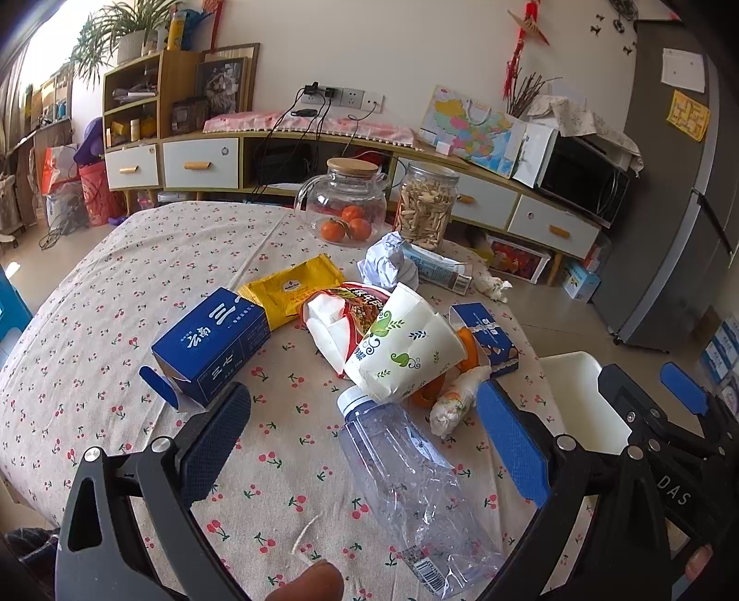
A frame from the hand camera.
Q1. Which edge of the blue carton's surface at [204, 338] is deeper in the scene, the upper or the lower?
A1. the upper edge

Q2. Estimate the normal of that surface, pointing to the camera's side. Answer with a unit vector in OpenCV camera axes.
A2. [0.26, -0.75, -0.61]

